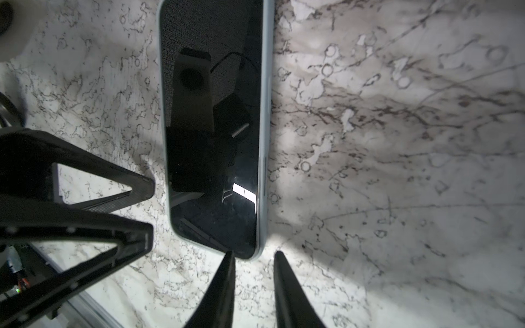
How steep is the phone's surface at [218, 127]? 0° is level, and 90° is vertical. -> 2°
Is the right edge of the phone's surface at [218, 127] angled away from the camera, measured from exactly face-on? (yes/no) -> No
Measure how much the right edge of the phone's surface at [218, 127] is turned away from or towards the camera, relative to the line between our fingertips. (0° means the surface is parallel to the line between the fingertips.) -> 21° towards
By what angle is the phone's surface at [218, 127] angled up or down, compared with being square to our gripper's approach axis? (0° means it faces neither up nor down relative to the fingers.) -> 16° up
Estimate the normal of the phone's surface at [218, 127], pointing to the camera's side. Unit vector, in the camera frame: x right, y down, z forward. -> x=-0.31, y=0.21, z=-0.93
